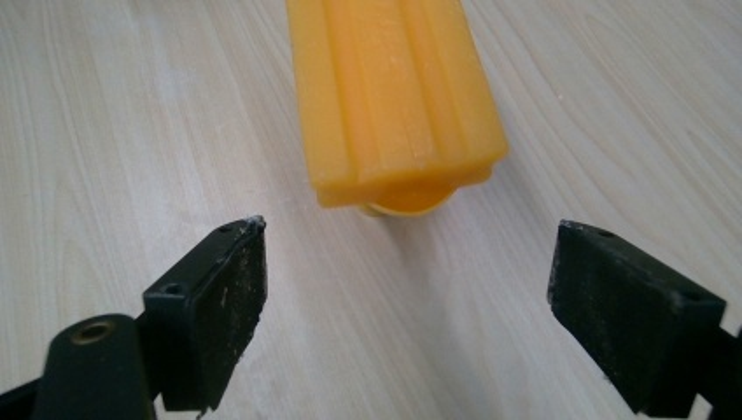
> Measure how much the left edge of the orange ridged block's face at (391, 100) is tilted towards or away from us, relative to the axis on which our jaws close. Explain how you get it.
Normal (right, down, forward): [-0.06, -0.31, -0.95]
Line between the fingertips: [1.00, 0.01, 0.01]
Result: 4 deg away
